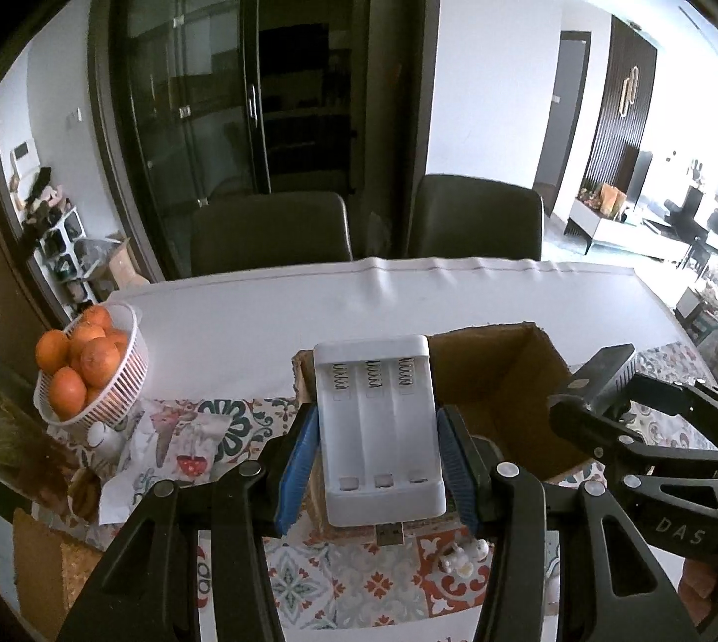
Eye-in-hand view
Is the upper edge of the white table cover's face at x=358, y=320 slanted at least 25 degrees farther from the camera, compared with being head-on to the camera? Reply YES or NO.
YES
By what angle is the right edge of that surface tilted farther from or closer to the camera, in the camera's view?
Closer by 1 degree.
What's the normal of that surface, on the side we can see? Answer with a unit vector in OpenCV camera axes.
x=-0.02, y=-0.70, z=-0.71
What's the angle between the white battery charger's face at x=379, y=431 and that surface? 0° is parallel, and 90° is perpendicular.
23 degrees.
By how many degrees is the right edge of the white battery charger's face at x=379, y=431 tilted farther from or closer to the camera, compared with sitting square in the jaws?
Farther by 3 degrees.
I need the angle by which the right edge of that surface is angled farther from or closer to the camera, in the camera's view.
Farther by 4 degrees.
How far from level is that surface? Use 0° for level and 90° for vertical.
22 degrees.
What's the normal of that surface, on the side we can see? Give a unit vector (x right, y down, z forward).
x=0.00, y=-0.37, z=-0.93
